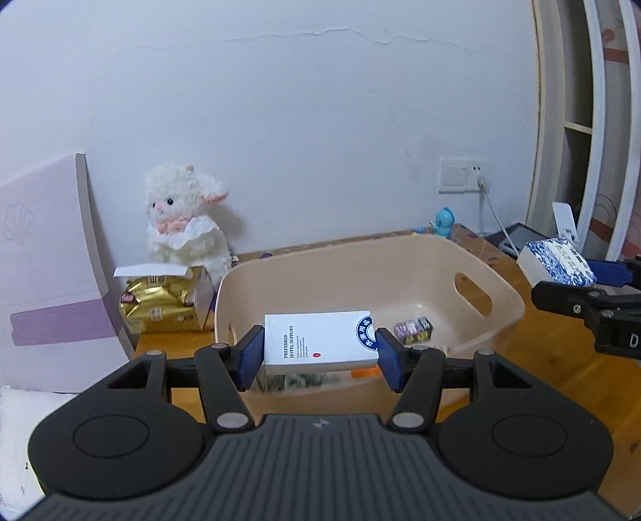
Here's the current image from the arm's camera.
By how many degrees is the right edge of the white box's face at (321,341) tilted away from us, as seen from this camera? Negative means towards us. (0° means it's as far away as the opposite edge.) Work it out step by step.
Normal (right, down, forward): (0.02, -0.65, -0.76)
Result: 2
